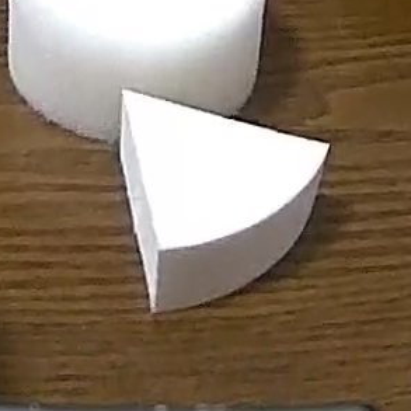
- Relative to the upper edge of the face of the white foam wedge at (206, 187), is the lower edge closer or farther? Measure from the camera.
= Closer.
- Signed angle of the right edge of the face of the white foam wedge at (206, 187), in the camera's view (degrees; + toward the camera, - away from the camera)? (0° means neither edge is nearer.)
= -7
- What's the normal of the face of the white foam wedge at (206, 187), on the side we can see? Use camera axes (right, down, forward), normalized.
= [0.09, -0.64, -0.76]
